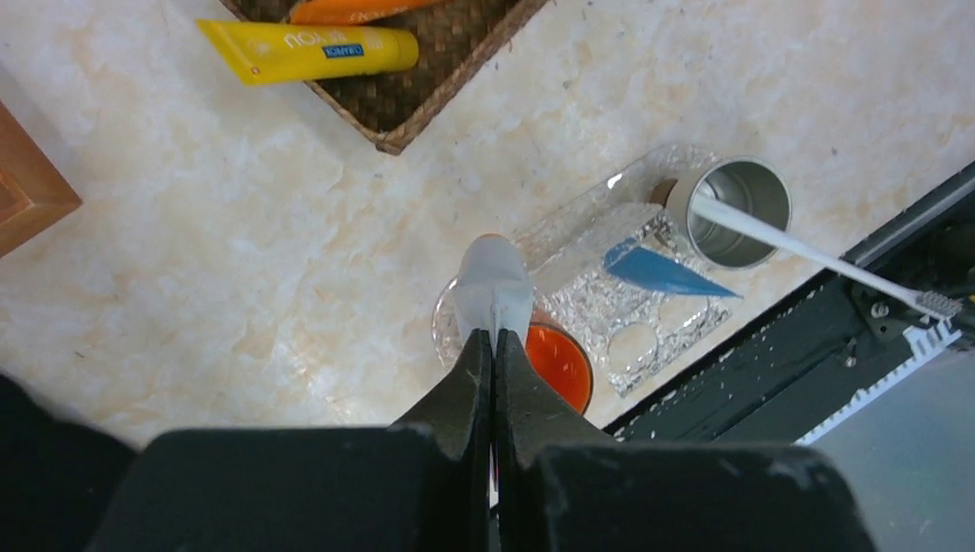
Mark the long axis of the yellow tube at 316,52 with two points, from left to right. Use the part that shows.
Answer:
205,56 and 417,48
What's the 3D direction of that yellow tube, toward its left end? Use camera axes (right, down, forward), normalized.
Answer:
[-0.61, 0.35, -0.71]
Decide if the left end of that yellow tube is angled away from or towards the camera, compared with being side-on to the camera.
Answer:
towards
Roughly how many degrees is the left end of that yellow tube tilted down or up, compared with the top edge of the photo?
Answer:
2° down
